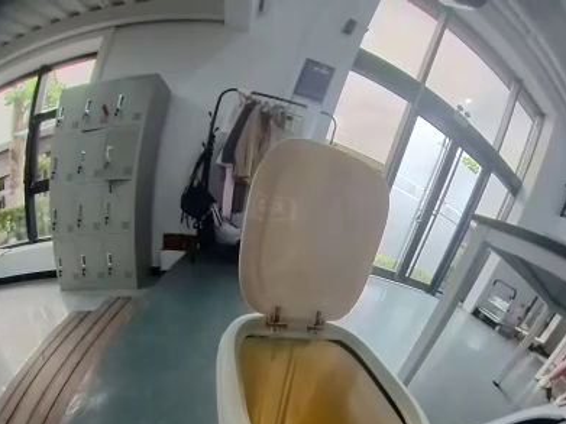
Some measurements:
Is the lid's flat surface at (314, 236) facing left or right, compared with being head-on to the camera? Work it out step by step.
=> Normal (right, down, forward): x=0.16, y=-0.05, z=-0.99
Result: Right
